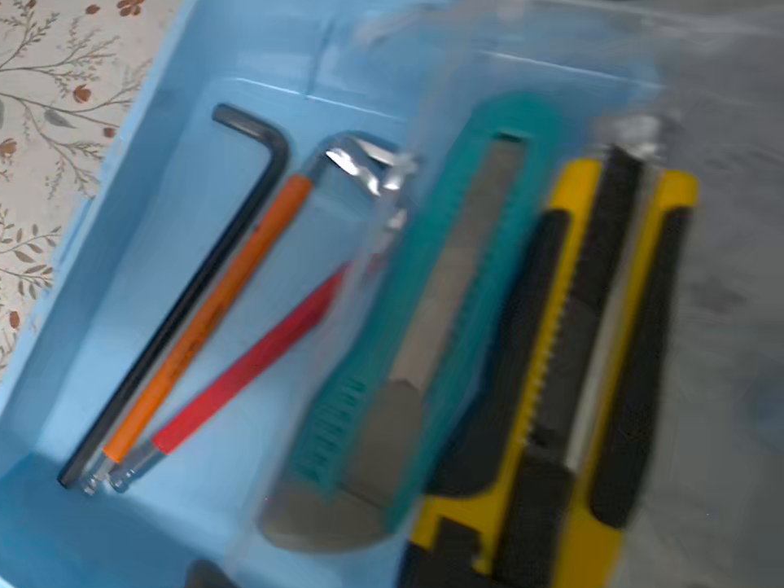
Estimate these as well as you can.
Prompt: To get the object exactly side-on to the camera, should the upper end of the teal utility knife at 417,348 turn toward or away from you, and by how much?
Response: Turn it 22° toward me.

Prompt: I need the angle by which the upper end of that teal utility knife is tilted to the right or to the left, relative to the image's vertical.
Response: 26° to the right.

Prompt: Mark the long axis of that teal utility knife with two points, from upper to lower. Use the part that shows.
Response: 540,95 and 310,567

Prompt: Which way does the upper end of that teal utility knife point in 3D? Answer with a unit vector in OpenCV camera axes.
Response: (0.36, -0.85, 0.39)

